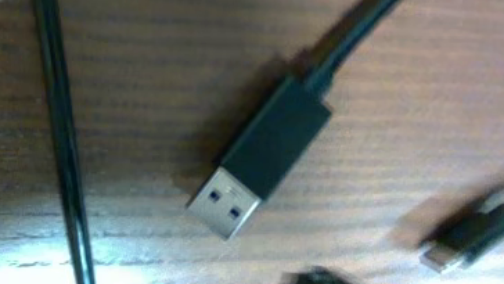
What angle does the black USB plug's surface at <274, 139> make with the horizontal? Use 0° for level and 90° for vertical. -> 19°
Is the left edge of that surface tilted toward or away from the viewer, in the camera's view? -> Toward
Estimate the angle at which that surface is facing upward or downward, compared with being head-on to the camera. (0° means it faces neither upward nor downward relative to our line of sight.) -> Up by 3°
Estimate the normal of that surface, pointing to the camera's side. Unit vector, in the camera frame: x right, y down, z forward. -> [0.39, -0.04, -0.92]
